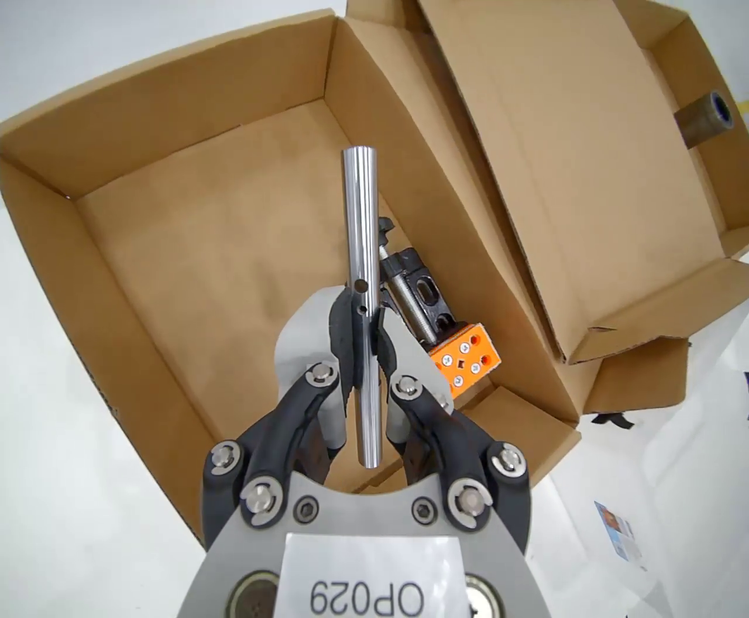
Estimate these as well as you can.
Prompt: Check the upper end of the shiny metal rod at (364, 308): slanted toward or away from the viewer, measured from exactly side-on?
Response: Toward

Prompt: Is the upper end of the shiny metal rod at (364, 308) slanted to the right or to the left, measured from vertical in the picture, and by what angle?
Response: 2° left

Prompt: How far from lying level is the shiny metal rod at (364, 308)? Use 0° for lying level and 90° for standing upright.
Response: 17°

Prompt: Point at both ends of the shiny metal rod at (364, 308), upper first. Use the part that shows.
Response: (359, 146) and (369, 468)

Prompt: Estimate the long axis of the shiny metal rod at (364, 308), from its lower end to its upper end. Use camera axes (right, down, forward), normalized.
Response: x=-0.02, y=-0.98, z=-0.21

